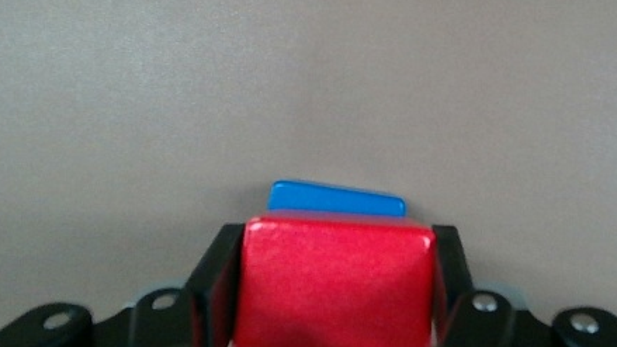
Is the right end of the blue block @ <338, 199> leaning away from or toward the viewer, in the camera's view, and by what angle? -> 6 deg away
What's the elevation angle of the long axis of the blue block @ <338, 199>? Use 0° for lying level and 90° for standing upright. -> 9 deg
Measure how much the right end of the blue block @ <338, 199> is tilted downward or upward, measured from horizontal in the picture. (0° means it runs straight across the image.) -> 6 deg down
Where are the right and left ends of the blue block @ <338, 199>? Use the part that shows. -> <406, 207> and <269, 192>
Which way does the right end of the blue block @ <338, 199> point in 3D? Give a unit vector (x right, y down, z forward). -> x=0.99, y=0.13, z=0.05
